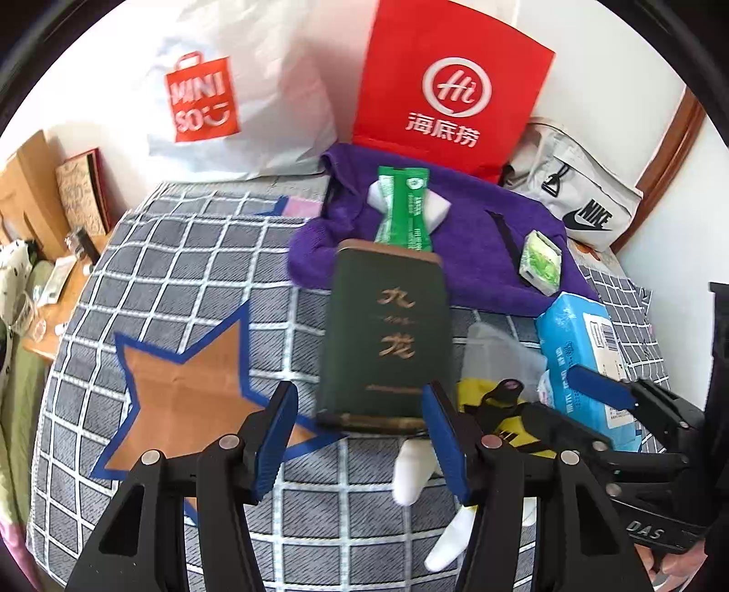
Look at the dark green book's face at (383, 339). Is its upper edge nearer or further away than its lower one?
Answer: further away
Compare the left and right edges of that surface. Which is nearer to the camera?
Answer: left
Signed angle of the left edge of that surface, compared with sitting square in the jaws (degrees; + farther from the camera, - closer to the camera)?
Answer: -7
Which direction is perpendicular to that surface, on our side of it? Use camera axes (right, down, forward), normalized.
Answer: [0.15, -0.57, -0.81]
